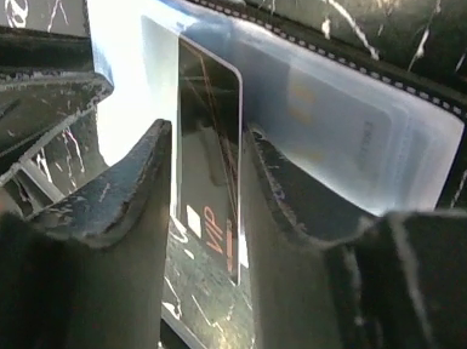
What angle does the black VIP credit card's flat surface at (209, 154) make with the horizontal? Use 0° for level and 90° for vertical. 5°
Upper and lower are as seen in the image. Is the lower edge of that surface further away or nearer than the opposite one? further away
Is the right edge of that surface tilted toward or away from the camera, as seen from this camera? toward the camera
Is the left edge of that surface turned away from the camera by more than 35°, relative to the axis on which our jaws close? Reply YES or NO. YES
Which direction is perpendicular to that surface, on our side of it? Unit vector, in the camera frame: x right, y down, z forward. x=-0.71, y=0.42, z=-0.56
